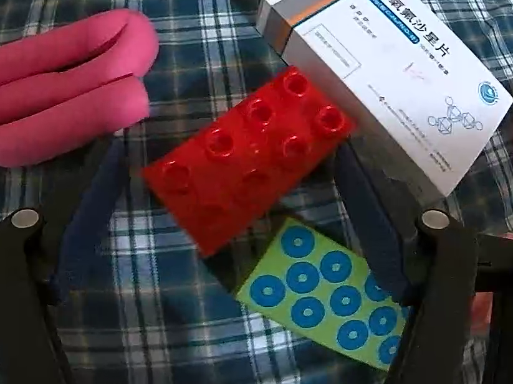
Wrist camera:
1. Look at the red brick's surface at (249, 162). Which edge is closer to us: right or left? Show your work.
Normal (right, down, forward): (0.17, -0.16, -0.97)
Result: Left
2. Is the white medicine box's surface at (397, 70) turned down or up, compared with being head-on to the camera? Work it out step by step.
Normal (right, down, forward): (0.16, -0.20, -0.97)
Result: Up
